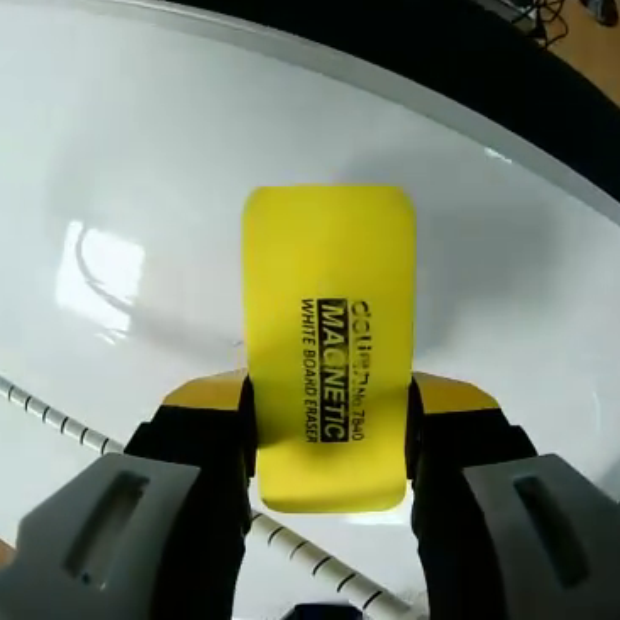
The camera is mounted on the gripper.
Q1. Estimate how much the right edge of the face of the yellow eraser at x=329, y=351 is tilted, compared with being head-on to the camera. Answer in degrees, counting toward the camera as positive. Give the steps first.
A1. Normal (right, down, forward): [-0.05, 0.16, -0.99]
Result: 0

